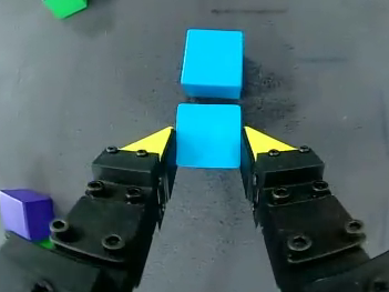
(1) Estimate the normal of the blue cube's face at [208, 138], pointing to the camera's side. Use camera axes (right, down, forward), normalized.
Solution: [-0.11, -0.03, -0.99]
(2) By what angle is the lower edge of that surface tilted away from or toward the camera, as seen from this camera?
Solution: 3° toward
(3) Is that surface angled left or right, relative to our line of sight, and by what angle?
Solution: 3° left
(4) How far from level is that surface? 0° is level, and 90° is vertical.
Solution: 2°
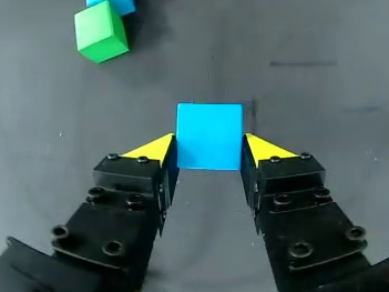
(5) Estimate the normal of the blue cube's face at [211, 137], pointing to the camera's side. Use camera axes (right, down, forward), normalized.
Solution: [-0.15, 0.09, -0.98]
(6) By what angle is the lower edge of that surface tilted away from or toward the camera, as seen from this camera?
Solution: 3° away
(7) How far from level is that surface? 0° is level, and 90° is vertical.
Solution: 2°
